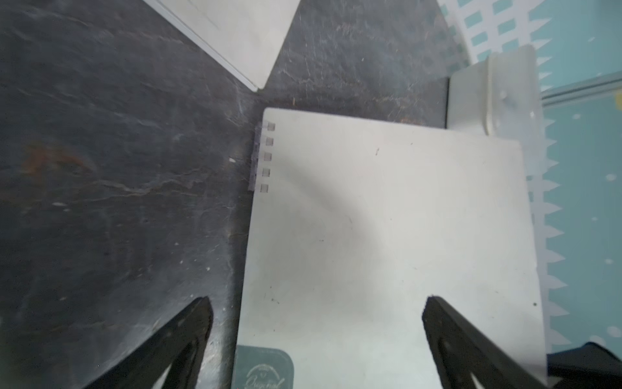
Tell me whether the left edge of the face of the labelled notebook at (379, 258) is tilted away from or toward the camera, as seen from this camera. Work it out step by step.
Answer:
Normal (right, down, forward): [0.09, -0.11, -0.99]
Result: toward
